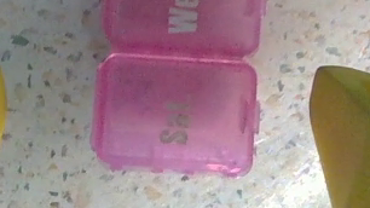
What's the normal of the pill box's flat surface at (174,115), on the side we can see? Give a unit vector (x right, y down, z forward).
(0.09, 0.29, -0.95)

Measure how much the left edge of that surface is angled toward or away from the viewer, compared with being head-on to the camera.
toward by 4 deg

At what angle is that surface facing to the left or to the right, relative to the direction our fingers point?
right by 3 deg

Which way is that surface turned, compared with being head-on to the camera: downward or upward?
down

